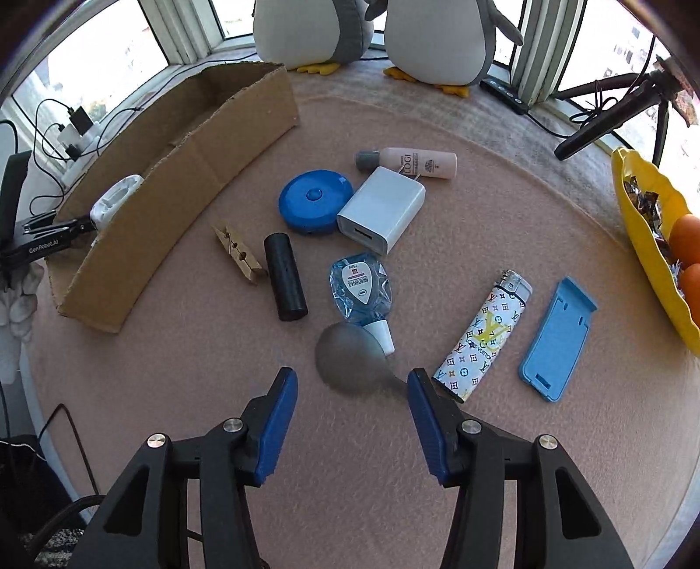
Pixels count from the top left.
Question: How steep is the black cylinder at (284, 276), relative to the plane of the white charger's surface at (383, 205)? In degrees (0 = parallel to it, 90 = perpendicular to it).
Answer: 2°

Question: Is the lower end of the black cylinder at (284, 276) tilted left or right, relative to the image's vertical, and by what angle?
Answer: right by 11°

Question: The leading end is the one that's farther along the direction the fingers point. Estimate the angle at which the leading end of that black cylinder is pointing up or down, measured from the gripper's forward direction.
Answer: up by 57°

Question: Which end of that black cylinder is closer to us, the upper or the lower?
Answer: the lower end

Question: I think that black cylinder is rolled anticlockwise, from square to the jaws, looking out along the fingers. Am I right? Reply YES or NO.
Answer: YES

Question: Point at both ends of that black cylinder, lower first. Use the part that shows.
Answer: (294, 320) and (276, 232)

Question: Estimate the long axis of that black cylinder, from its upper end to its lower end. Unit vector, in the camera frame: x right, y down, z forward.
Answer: [0.27, 0.89, -0.37]

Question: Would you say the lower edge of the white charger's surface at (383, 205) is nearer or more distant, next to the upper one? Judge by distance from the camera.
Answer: nearer

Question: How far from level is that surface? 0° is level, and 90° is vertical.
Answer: 2°

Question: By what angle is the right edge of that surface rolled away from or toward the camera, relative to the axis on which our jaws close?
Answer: toward the camera by 4°

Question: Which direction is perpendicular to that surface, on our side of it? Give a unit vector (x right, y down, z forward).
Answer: [-0.08, -0.33, -0.94]

